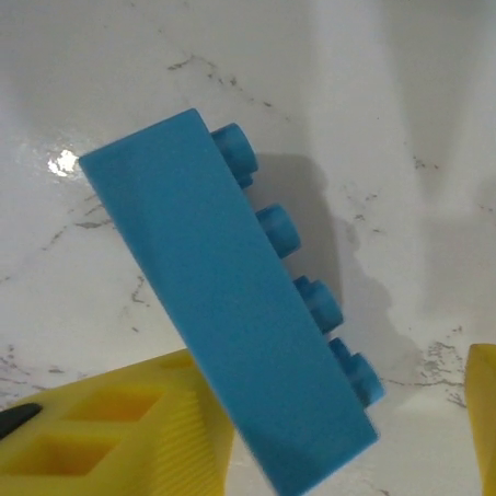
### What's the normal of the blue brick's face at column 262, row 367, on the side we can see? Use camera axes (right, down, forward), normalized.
(-0.03, 0.08, -1.00)

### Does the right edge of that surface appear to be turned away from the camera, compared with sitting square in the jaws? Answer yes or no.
Yes

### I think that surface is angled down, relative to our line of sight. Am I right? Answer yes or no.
Yes

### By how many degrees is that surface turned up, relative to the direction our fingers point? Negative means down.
27

